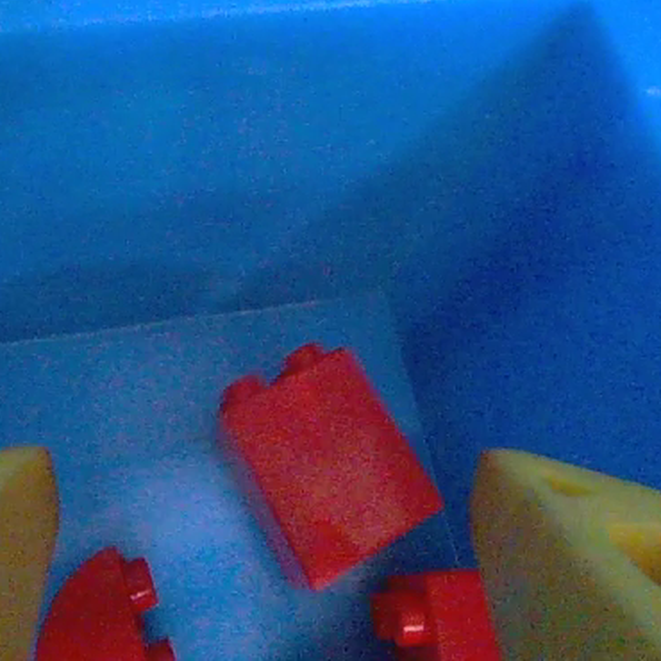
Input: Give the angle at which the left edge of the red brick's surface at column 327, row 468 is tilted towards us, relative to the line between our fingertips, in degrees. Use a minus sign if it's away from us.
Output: 6
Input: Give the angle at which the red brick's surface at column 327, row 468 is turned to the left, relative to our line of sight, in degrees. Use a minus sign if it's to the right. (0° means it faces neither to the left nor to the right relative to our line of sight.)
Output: -11
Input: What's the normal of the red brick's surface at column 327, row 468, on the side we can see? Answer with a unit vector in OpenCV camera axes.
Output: x=0.19, y=-0.30, z=-0.93
